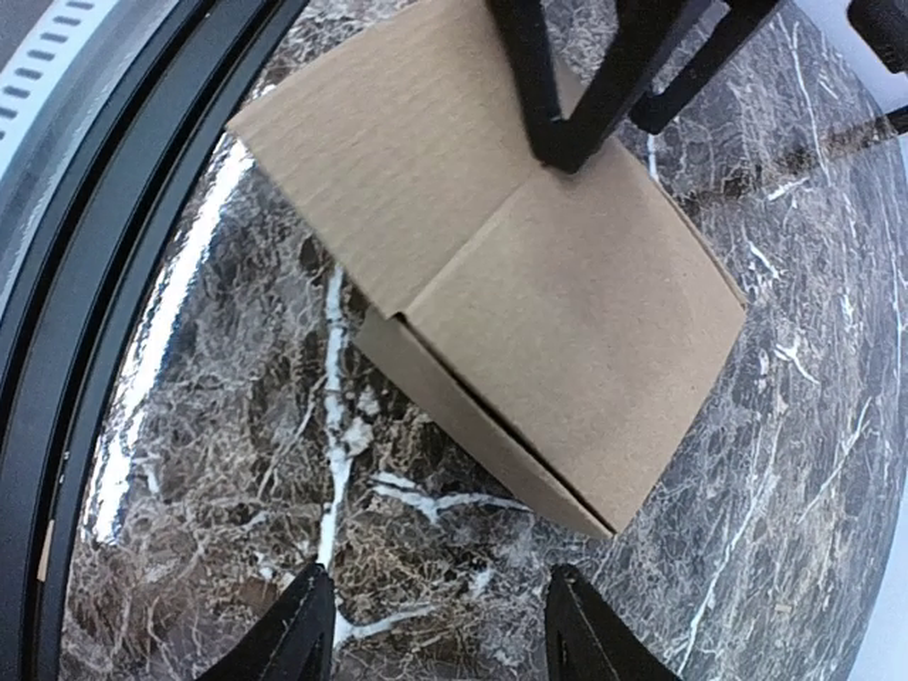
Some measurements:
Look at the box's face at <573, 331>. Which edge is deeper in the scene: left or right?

Right.

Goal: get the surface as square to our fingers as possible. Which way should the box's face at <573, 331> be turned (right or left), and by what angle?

Turn it left by 24 degrees.

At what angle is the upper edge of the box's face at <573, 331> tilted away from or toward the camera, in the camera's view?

Away by 4 degrees.

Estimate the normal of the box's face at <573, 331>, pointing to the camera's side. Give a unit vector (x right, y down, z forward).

[0.38, -0.05, -0.92]

